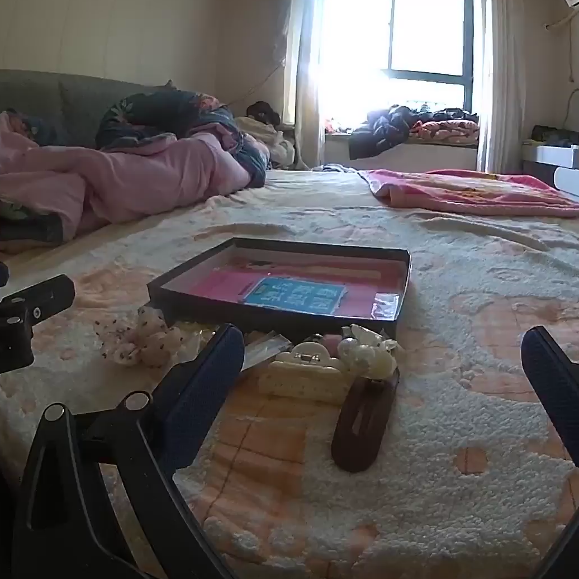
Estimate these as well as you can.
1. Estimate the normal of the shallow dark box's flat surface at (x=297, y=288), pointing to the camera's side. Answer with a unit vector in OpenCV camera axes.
x=-0.05, y=-0.90, z=-0.42
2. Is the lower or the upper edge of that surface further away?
the upper edge
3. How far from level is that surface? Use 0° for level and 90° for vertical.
1°
